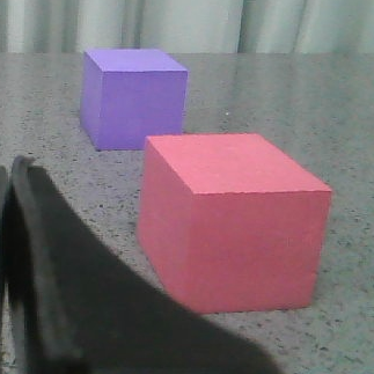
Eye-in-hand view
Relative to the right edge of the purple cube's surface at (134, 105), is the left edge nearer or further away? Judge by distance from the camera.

nearer

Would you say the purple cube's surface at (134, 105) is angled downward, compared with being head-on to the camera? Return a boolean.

true

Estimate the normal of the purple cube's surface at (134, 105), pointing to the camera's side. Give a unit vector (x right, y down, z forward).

(0.34, 0.46, -0.82)

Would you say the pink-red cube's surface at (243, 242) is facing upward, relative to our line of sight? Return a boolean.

false

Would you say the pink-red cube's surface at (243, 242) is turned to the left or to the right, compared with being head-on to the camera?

right

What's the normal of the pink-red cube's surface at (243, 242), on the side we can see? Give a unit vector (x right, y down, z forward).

(0.34, 0.47, -0.81)

